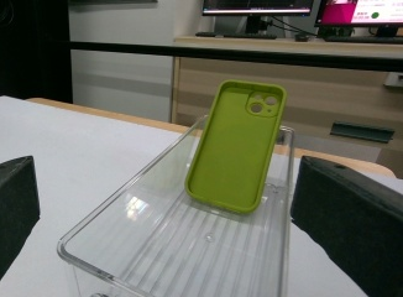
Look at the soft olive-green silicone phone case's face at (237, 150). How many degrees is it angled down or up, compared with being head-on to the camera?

26 degrees up

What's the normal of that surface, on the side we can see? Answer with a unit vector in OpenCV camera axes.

x=-0.08, y=-0.44, z=-0.90

